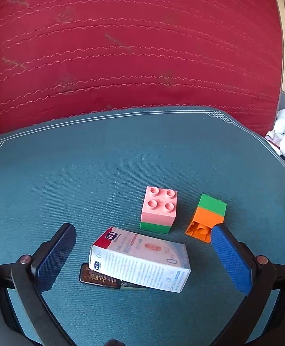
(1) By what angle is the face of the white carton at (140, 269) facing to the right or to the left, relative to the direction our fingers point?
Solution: Left by 9°.
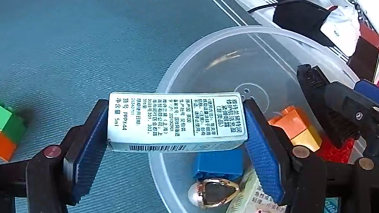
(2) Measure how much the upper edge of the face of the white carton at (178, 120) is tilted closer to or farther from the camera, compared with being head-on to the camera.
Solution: Farther by 19°.
